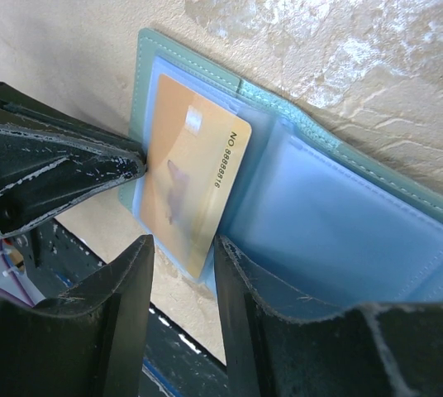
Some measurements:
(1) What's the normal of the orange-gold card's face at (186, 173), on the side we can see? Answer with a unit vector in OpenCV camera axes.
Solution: x=-0.62, y=0.28, z=-0.74
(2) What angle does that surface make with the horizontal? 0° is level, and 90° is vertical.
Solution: 2°
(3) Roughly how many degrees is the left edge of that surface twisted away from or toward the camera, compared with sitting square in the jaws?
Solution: 44° away
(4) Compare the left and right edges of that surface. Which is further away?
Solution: left
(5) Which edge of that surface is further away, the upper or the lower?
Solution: lower
